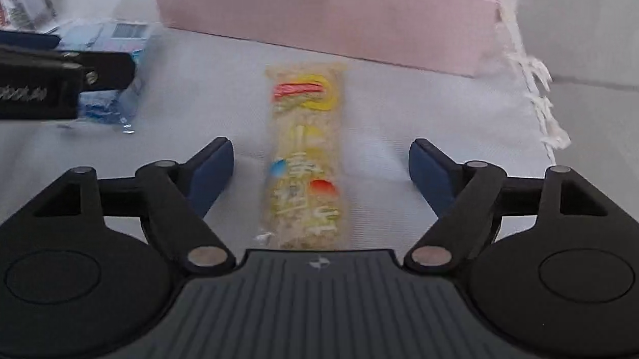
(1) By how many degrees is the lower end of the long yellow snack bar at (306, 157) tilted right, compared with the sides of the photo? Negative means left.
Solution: -2
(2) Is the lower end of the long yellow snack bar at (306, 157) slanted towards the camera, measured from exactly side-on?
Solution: yes
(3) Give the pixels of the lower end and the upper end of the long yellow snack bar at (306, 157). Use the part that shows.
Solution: (303, 249) and (308, 63)
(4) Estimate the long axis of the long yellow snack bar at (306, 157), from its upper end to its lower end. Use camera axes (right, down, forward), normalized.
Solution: x=0.00, y=0.85, z=-0.53
